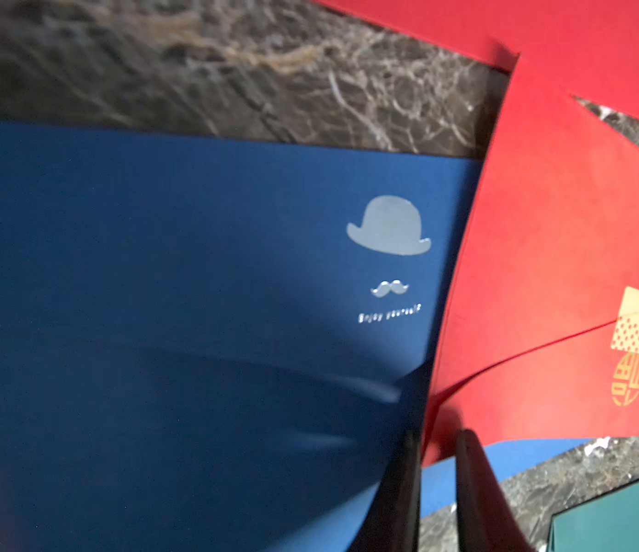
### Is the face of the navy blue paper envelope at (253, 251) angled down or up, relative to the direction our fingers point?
Up.

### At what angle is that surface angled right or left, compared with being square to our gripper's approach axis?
26 deg right.

